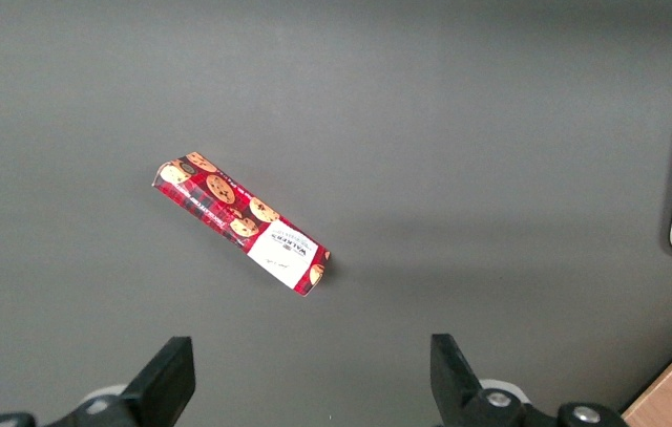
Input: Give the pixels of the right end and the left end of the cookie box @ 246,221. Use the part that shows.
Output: 320,279 and 166,159
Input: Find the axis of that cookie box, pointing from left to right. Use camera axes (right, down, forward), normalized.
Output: x=0.78, y=0.62, z=0.07
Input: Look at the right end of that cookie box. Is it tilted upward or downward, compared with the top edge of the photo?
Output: down
